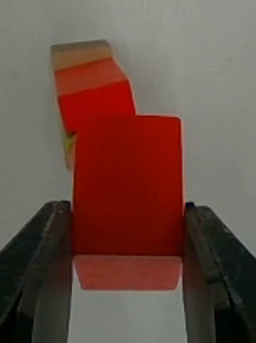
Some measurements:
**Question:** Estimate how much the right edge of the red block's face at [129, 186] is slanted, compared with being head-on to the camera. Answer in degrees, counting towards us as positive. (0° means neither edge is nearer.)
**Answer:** -4

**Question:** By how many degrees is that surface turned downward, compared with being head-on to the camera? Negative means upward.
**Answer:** -16

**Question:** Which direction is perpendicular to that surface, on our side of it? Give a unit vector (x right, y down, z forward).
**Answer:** (0.07, -0.29, -0.95)

